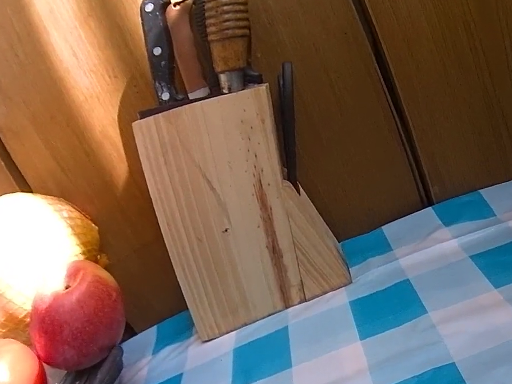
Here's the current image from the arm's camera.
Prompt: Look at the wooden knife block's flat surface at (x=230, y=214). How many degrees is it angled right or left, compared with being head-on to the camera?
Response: 7 deg left.

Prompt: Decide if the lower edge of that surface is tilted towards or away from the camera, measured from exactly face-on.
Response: Away.

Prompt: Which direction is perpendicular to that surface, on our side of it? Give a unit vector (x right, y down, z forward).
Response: x=-0.06, y=0.28, z=-0.96

